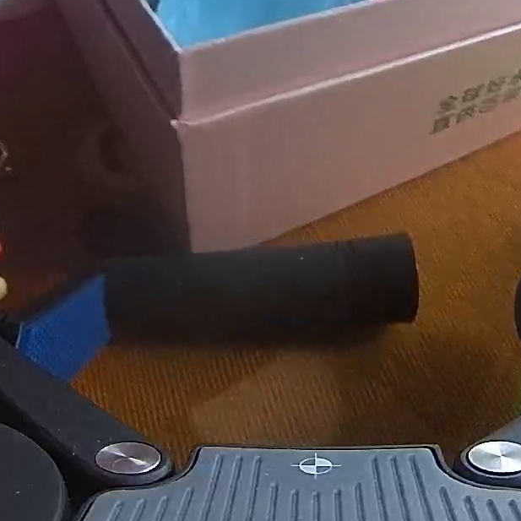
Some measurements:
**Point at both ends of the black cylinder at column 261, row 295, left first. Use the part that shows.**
column 104, row 304 and column 417, row 279

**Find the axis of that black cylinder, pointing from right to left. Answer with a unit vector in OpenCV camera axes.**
[-1.00, 0.08, 0.00]

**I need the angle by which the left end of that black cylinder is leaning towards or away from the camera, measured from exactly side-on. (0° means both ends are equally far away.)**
0 deg.

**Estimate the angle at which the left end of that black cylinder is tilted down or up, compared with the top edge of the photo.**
Down by 5 deg.

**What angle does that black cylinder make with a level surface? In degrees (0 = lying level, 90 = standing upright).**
3 deg.

